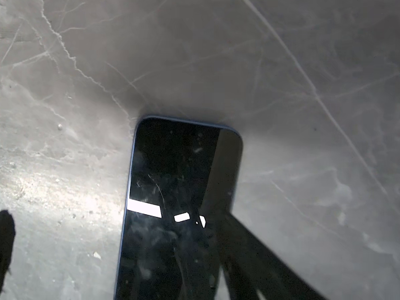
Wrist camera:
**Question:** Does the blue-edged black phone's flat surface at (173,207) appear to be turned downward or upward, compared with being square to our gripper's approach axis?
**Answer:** up

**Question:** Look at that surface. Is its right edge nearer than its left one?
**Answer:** no

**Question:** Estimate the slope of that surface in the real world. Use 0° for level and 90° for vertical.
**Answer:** 1°

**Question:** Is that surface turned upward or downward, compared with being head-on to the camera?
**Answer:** down

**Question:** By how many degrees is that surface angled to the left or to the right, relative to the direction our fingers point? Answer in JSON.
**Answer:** {"direction": "left", "degrees": 7}

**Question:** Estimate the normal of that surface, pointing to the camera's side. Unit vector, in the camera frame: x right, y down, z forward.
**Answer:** x=0.25, y=0.30, z=-0.92

